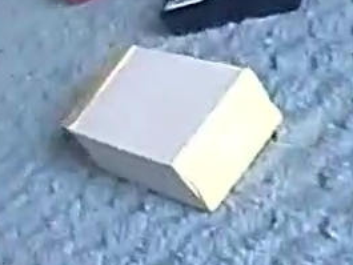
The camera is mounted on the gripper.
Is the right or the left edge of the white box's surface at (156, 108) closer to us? the right edge
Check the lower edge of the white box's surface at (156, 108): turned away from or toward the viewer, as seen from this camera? toward the viewer
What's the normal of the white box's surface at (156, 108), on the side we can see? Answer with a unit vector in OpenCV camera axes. [-0.56, -0.61, -0.56]
